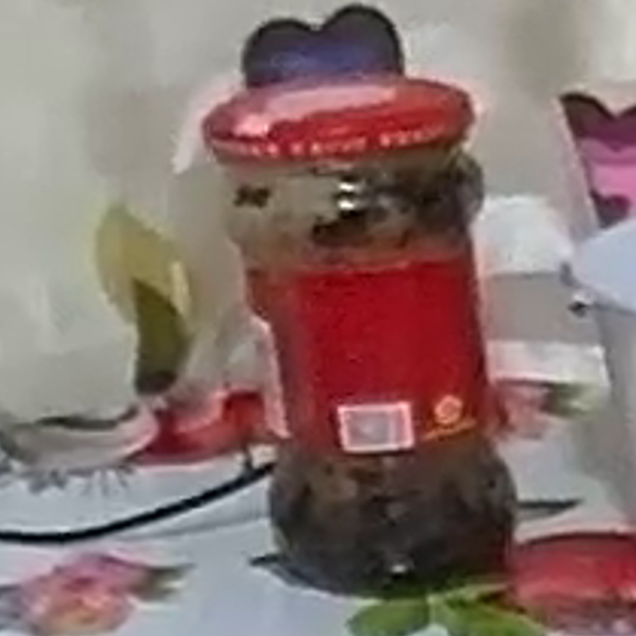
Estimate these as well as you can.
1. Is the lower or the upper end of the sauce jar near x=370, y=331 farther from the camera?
The lower end.
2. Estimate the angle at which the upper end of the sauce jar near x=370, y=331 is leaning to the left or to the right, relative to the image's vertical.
To the left by 6 degrees.
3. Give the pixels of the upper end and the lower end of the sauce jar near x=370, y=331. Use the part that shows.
x=341, y=77 and x=393, y=588
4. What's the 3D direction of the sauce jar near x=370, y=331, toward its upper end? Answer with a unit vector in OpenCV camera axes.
x=-0.09, y=-0.95, z=-0.31
